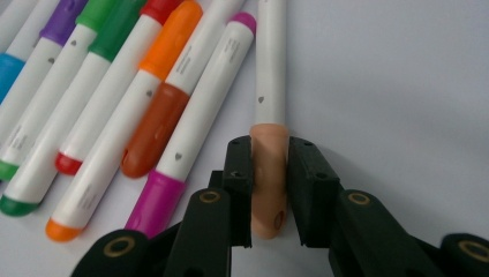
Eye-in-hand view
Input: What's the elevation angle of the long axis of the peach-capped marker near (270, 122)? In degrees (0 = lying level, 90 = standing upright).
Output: 1°
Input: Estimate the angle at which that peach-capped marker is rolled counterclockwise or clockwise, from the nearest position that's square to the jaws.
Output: 1° clockwise
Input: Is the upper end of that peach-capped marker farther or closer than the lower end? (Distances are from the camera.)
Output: farther
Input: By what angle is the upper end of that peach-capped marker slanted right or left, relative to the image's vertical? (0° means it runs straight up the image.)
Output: 0°
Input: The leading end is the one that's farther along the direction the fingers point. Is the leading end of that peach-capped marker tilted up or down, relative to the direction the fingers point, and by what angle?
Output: 60° up
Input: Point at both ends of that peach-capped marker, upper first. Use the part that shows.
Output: (269, 0) and (271, 238)
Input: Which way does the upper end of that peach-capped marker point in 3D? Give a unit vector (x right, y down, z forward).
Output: (0.02, -0.98, 0.20)
